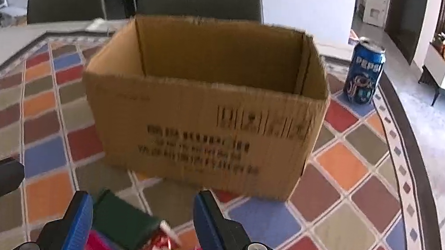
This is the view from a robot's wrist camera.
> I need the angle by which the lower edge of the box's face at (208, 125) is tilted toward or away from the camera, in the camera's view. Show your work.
Normal (right, down, forward): [-0.18, 0.67, -0.72]
Result: Away by 44 degrees
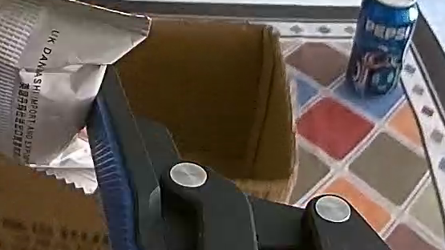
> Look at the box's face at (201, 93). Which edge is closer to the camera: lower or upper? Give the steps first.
Normal (right, down, forward): [0.00, 0.69, -0.72]
Result: Upper
